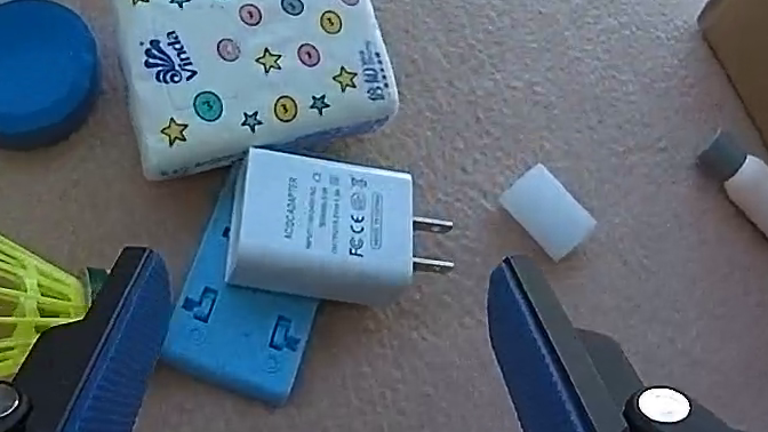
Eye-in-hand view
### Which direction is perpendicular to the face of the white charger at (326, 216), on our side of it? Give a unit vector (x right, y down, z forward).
[0.34, -0.38, -0.86]

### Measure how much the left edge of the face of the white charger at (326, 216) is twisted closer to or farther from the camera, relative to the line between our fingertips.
15 deg closer

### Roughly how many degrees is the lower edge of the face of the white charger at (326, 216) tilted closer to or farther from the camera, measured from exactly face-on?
23 deg closer

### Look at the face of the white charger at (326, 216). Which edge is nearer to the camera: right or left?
left

